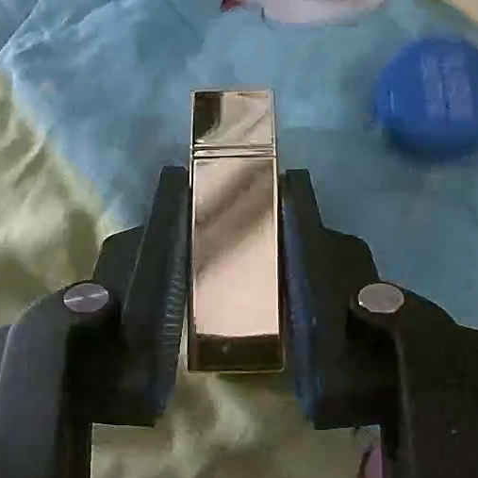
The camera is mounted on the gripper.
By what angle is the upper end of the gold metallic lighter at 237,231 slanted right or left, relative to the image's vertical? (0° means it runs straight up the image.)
0°
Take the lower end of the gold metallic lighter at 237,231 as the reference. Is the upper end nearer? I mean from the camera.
no
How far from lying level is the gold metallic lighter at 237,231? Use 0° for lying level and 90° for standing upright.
2°
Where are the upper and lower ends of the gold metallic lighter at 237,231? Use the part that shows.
237,90 and 237,372
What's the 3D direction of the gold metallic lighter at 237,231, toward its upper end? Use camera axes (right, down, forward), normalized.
(0.00, -0.98, 0.20)
